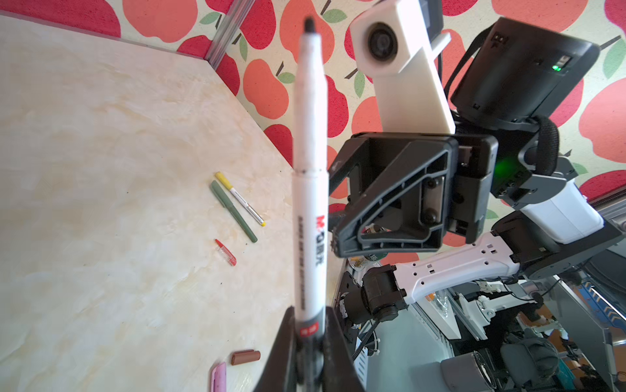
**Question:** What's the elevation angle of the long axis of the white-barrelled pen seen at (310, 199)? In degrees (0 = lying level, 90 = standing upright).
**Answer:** 43 deg

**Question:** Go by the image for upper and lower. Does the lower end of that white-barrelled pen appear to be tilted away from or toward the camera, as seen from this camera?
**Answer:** away

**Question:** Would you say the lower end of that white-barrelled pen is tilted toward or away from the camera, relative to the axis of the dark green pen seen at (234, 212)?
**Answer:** away

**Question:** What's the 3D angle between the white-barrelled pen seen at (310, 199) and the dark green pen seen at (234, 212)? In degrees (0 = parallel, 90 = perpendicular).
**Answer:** 41 deg

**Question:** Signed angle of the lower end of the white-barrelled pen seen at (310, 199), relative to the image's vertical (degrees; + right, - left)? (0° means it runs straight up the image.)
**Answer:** 0

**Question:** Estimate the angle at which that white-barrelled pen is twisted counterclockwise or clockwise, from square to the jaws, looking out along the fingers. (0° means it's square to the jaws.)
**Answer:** 0 deg

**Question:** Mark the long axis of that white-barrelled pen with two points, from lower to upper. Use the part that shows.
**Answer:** (309, 391) and (310, 18)

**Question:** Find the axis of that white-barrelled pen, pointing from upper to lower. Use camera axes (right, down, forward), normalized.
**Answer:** (-0.01, 0.94, 0.33)

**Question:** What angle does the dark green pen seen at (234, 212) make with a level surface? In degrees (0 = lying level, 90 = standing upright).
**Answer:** 1 deg

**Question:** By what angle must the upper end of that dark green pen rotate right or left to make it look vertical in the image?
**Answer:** turn it 37 deg right

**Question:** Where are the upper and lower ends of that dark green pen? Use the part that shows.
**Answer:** (211, 182) and (256, 241)

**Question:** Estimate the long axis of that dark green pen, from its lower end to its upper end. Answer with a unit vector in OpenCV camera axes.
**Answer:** (-0.62, -0.78, -0.06)

